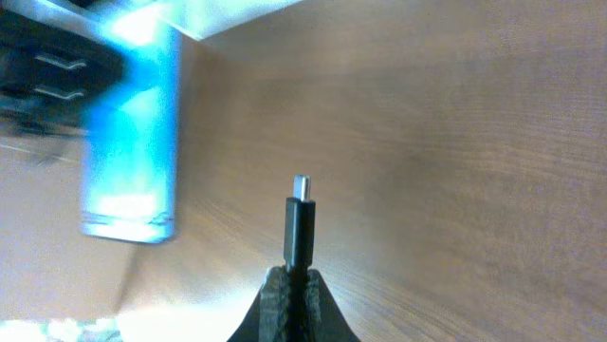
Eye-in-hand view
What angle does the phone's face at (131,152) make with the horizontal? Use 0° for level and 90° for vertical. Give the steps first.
Normal (right, down, forward): [-0.42, -0.01, -0.91]
Up: [-0.70, -0.24, -0.67]
Result: 25°.
